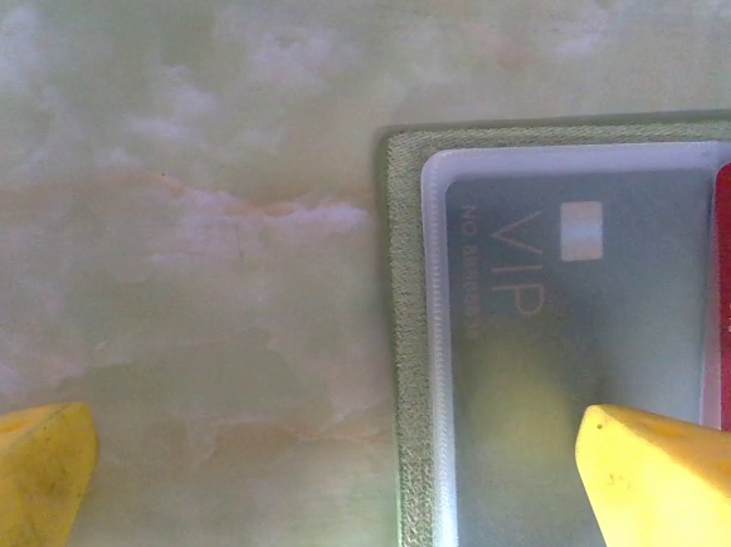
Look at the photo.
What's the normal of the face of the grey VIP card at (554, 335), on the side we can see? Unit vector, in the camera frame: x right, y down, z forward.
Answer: x=0.10, y=0.15, z=-0.98
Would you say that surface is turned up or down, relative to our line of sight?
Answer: Down.
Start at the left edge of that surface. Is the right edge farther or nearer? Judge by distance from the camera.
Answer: Farther.
